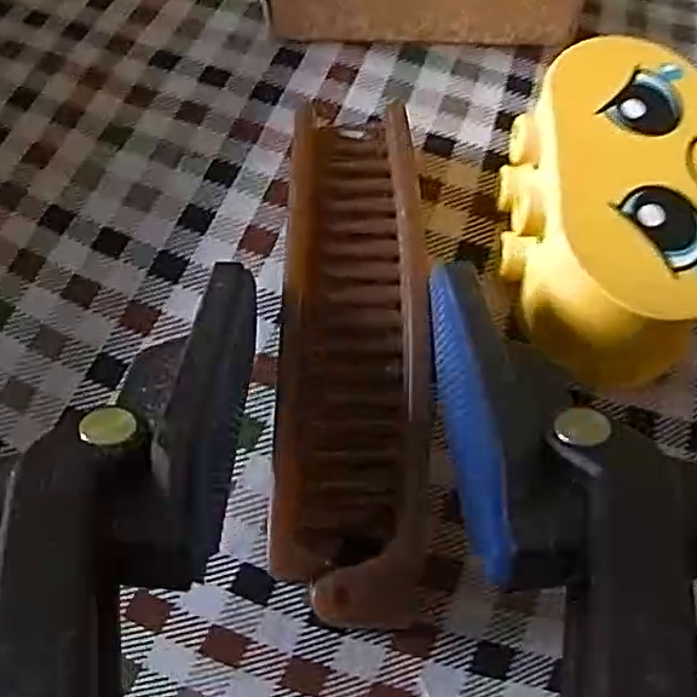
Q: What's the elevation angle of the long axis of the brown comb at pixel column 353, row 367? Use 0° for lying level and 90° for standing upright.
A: 5 deg.
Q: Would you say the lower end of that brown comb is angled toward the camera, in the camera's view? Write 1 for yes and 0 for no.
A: 1
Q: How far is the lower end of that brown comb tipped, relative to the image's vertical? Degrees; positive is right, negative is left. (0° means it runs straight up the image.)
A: 0
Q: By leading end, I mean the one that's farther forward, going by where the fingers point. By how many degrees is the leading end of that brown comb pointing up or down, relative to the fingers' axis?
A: 39 deg up.
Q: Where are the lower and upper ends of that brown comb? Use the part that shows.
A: column 351, row 628 and column 353, row 102
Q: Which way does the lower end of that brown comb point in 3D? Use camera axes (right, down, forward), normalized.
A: x=0.00, y=0.96, z=-0.28
